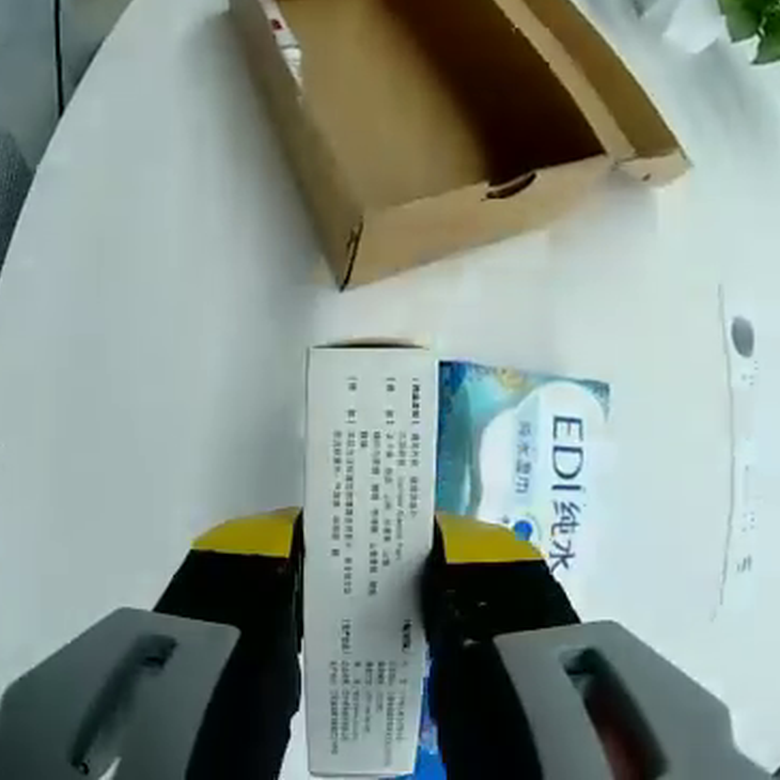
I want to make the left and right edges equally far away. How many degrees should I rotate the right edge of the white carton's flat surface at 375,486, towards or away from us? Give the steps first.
Normal (right, down, forward): (0.11, -0.11, -0.99)
Result: Turn it 4° towards us
